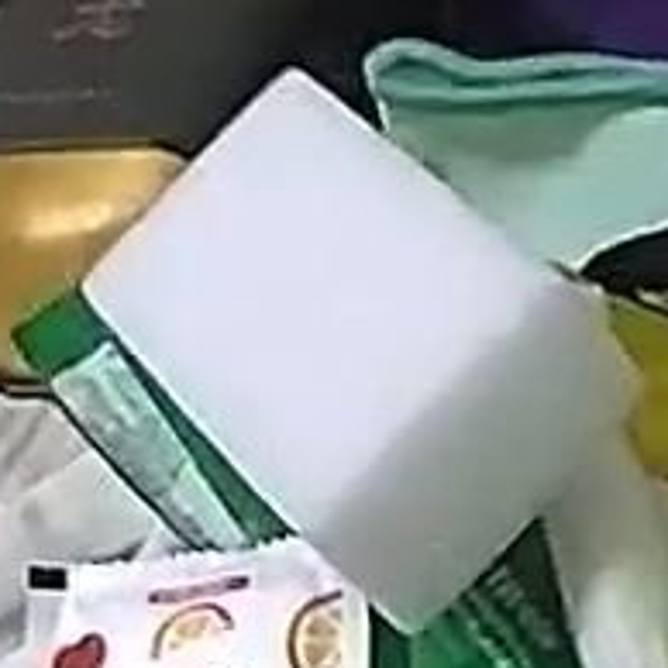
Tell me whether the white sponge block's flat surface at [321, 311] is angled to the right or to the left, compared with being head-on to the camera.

left

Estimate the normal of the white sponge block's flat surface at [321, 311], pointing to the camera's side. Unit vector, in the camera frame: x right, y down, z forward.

(-0.55, -0.49, -0.67)

